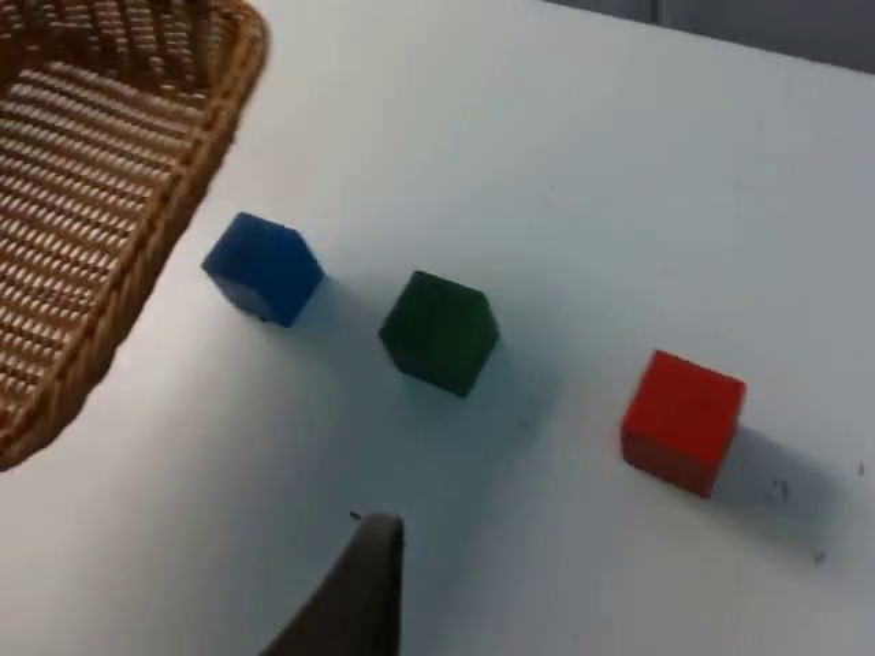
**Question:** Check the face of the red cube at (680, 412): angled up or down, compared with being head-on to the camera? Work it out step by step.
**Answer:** Normal (right, down, forward): x=-0.20, y=-0.49, z=-0.85
Result: Up.

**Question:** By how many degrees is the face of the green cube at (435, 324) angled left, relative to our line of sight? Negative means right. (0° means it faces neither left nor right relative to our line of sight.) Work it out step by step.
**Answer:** Normal (right, down, forward): x=-0.18, y=-0.48, z=-0.86
Result: 12

